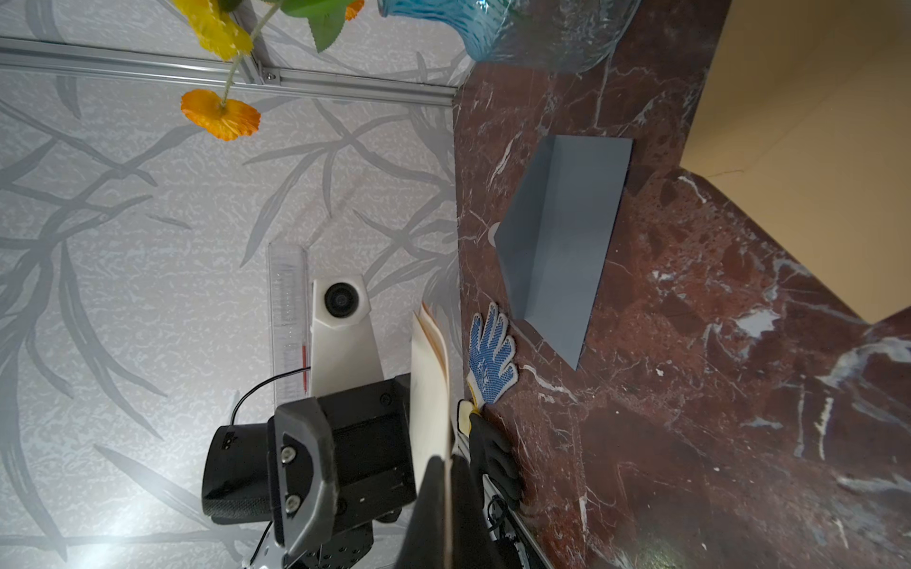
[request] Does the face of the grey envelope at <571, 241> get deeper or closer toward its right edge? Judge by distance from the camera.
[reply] closer
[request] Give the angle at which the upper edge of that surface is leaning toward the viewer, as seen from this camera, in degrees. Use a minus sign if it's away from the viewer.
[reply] 1
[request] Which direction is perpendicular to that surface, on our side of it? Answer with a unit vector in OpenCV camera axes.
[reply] x=-0.94, y=0.07, z=-0.32
